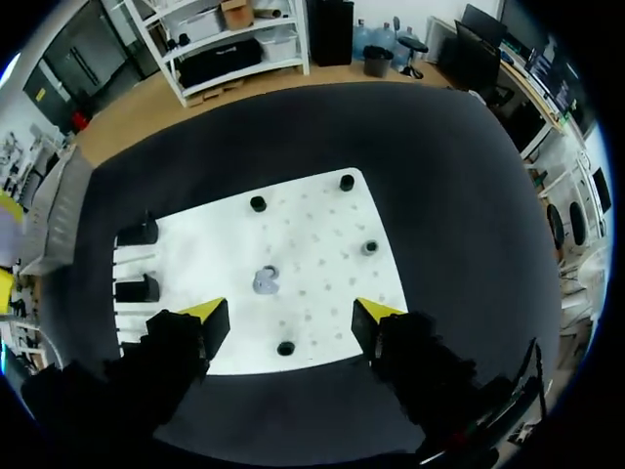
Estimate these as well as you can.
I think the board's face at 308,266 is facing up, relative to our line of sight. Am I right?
yes
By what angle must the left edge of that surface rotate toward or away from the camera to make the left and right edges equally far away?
turn it 2° toward the camera
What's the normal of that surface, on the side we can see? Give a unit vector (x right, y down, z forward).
x=-0.01, y=-0.32, z=-0.95
